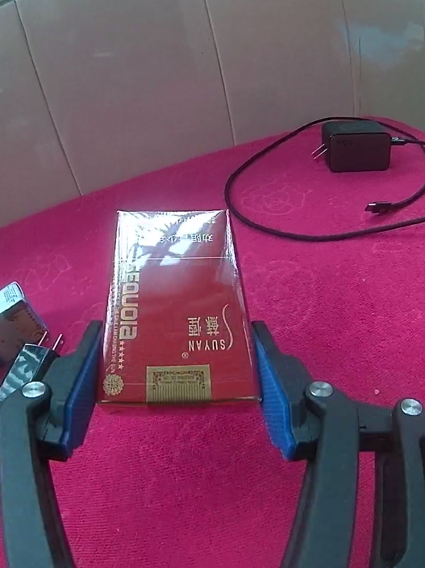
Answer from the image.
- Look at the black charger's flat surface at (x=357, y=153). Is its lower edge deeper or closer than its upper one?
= Deeper.
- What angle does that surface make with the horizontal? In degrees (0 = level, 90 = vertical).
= 86°.
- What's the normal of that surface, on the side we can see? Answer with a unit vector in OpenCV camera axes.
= (-0.13, 0.68, -0.73)
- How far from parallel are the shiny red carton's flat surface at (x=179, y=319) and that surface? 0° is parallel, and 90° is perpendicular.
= 77°.
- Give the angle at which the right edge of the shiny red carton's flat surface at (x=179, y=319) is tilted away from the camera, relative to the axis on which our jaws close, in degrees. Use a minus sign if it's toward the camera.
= 0
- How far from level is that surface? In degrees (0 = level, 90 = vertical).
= 18°.
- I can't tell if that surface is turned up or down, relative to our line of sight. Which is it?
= Up.
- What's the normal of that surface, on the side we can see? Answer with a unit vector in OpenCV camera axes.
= (0.09, -0.55, -0.83)
